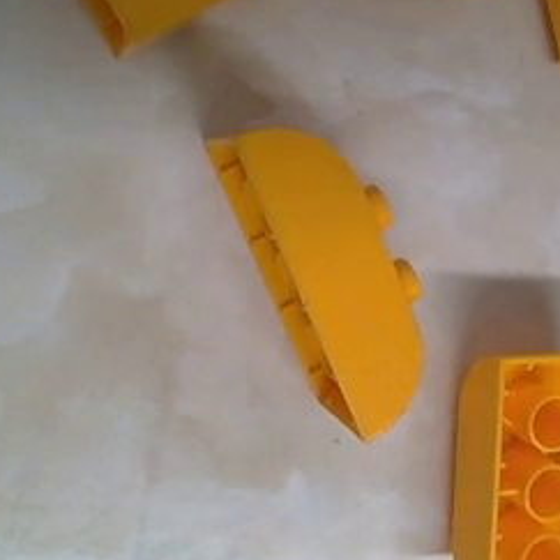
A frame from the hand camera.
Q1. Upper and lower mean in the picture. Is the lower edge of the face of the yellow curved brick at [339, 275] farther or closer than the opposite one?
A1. farther

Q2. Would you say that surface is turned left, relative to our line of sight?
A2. no

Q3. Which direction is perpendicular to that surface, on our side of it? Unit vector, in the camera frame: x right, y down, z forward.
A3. [0.23, 0.14, -0.96]

